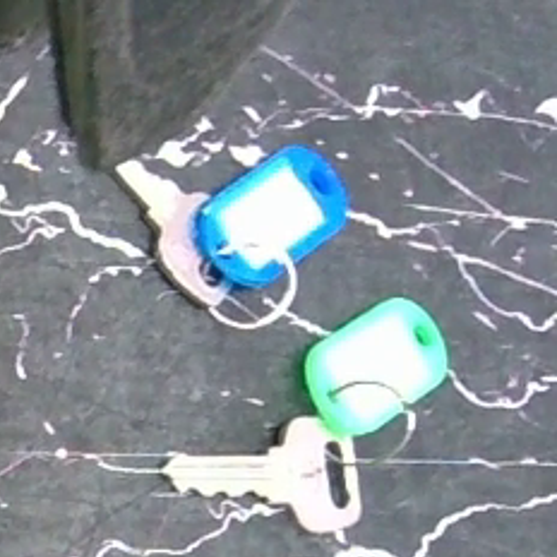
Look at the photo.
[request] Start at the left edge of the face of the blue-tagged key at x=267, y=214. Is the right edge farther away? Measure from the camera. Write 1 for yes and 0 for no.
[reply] 1
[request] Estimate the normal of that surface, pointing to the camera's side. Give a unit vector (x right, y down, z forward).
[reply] x=0.76, y=-0.37, z=-0.53
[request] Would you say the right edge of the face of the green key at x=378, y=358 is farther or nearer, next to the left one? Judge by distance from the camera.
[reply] farther
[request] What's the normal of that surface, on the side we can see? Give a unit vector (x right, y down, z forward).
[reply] x=0.76, y=-0.40, z=-0.52
